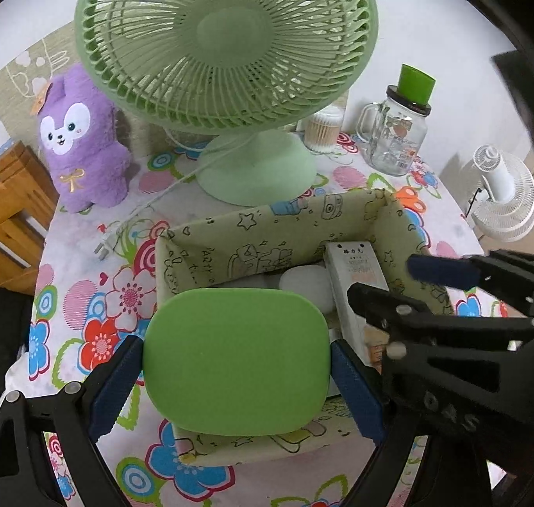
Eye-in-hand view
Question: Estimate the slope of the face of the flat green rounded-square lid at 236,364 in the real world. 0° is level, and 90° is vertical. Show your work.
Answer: Normal (right, down, forward): (0.11, -0.39, -0.91)
Up: (0.04, -0.51, -0.86)
Result: 8 deg

